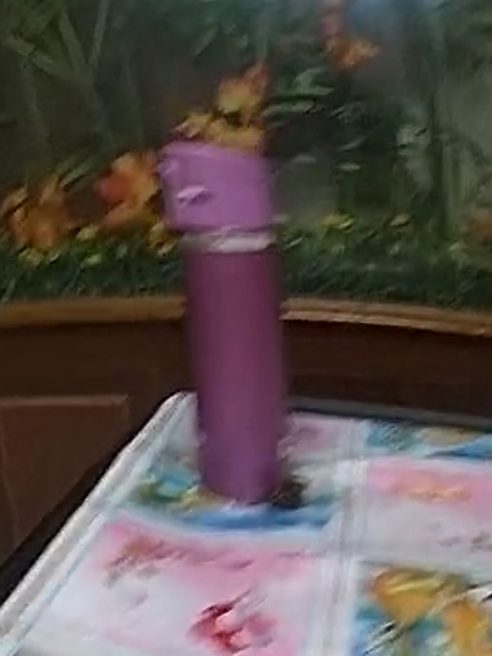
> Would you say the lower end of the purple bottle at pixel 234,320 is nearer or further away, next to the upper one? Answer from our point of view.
Further away
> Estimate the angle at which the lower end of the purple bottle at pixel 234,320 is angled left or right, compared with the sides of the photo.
5 degrees right
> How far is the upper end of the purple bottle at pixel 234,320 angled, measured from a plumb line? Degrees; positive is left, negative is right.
3
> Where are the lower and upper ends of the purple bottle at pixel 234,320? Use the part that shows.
243,502 and 214,140
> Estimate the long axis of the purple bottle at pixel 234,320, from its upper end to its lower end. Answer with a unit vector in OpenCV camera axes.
x=0.03, y=0.98, z=0.21
